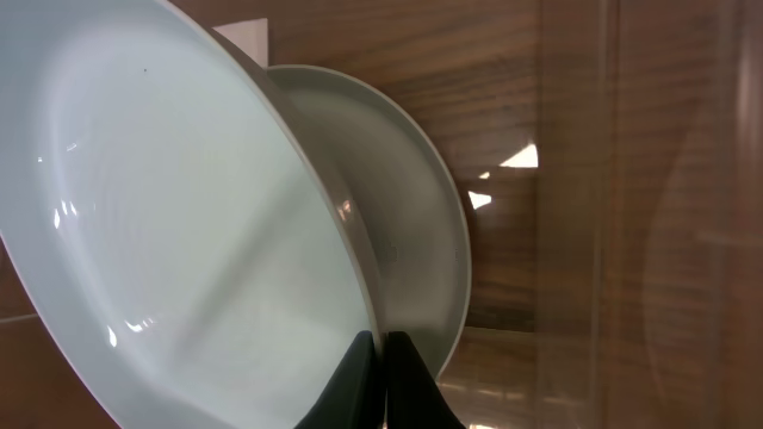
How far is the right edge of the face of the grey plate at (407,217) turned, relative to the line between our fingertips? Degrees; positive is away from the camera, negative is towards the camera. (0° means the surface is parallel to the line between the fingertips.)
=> -14
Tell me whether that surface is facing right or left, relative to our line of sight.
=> left
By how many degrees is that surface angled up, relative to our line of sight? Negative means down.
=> -3
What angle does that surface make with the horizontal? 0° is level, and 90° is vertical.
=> 5 degrees
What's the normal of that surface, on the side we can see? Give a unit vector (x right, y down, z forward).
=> x=-0.24, y=0.05, z=-0.97
